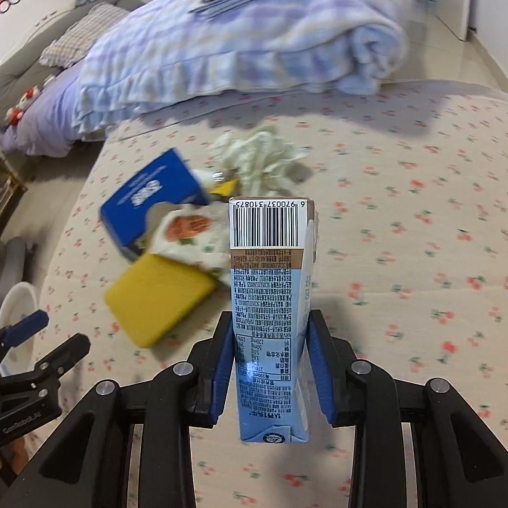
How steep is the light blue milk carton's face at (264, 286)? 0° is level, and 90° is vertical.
29 degrees.
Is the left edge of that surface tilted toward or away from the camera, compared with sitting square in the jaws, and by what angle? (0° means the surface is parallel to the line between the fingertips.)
3 degrees away.
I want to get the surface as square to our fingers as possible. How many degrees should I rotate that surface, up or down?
Turn it 12 degrees down.
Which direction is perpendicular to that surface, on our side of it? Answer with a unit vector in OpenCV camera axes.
[-0.12, 0.06, -0.99]
